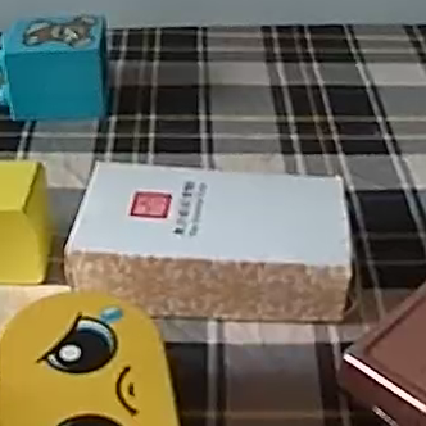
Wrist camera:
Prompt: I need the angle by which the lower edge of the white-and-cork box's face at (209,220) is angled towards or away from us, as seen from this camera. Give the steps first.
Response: Normal (right, down, forward): (0.00, -0.75, -0.66)
Result: 48 deg towards

